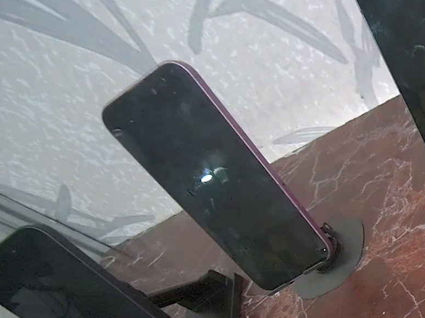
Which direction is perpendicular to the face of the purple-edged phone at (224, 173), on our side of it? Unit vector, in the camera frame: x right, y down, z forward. x=-0.48, y=0.24, z=-0.84
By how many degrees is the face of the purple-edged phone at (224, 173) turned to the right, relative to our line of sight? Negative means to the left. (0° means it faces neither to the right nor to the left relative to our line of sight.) -29
